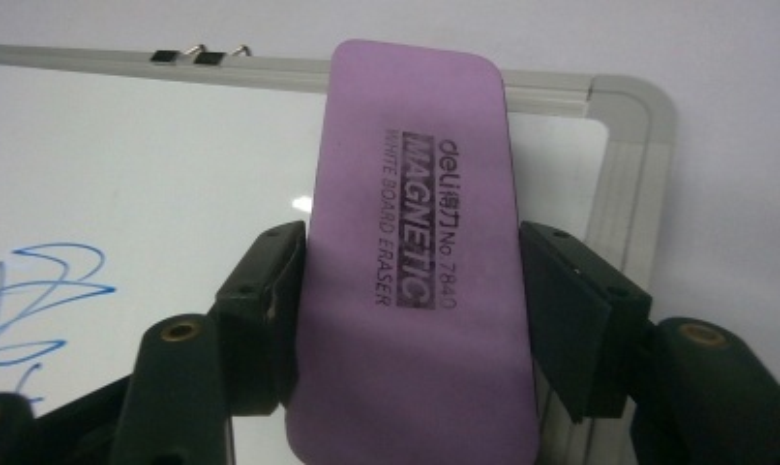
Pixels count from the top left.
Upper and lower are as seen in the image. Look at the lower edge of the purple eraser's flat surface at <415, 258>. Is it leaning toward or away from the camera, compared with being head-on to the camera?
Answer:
toward
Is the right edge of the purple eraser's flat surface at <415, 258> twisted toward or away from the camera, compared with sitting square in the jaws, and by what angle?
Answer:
away by 3 degrees
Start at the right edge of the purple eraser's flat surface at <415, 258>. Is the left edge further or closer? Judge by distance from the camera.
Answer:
closer
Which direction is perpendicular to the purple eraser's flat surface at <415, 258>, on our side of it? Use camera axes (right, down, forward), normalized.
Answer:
(0.10, -0.31, -0.94)
